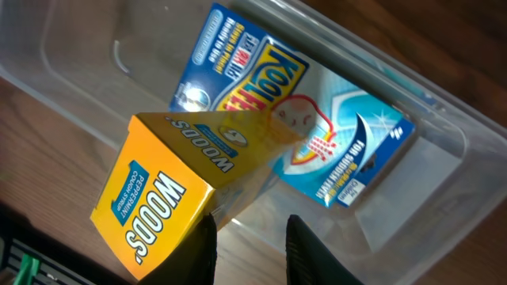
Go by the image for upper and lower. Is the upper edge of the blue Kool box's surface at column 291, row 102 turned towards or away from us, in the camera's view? towards
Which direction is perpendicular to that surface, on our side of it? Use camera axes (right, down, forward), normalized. x=-0.16, y=0.30, z=-0.94
